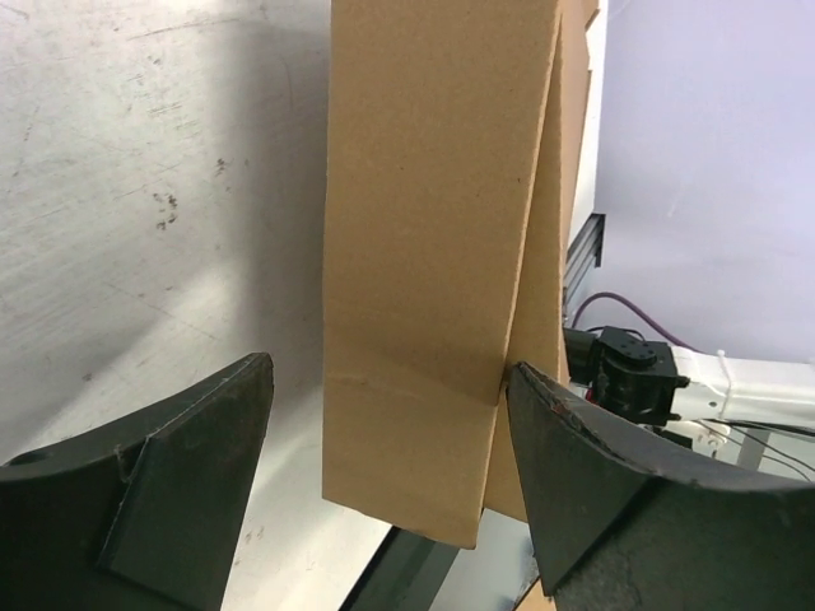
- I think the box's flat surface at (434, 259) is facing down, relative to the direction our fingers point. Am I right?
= No
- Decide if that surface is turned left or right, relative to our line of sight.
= Left
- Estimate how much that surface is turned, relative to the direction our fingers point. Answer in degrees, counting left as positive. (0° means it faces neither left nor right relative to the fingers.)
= 19
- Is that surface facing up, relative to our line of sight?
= No
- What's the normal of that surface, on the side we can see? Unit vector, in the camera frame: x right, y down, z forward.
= x=-0.30, y=0.32, z=-0.90
